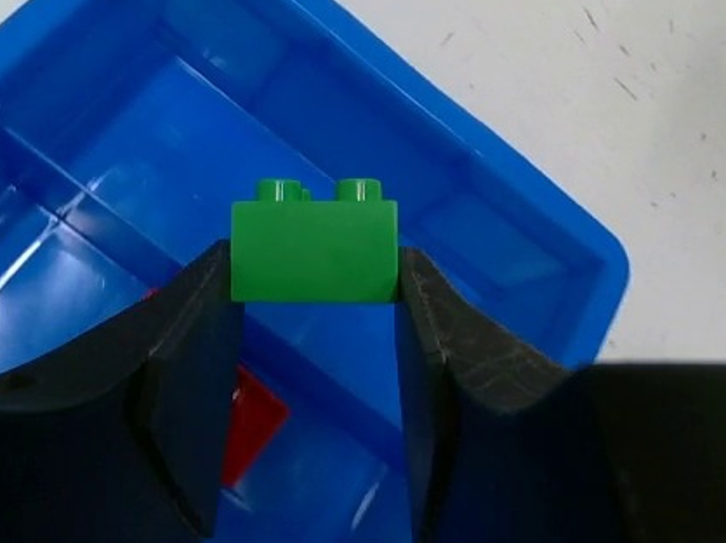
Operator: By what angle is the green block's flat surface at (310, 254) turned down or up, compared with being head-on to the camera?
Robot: up by 2 degrees
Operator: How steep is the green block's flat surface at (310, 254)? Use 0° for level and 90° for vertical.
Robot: 26 degrees
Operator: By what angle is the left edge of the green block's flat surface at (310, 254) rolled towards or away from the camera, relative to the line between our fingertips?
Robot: away by 2 degrees
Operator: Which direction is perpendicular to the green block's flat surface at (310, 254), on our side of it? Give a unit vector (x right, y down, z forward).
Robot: (-0.02, 0.00, -1.00)
